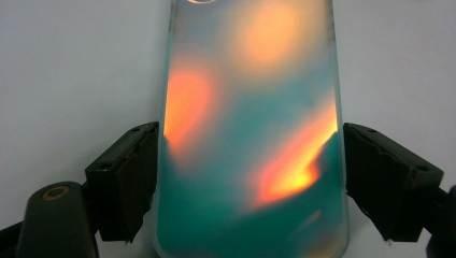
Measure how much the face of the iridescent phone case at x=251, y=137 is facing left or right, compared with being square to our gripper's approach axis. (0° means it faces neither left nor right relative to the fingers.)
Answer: 1 deg left
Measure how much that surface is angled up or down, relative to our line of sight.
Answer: 11 deg up
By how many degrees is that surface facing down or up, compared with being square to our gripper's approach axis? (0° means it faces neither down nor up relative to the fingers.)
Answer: 30 deg up
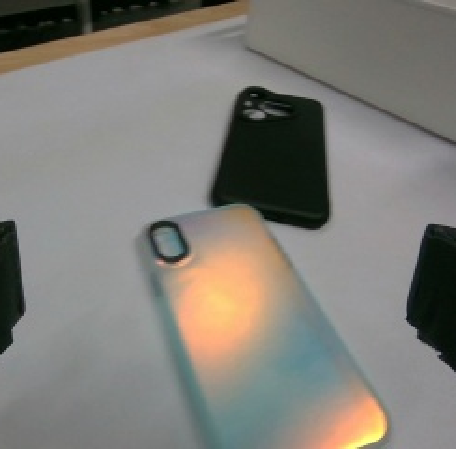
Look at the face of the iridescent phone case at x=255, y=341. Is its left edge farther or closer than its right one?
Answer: closer
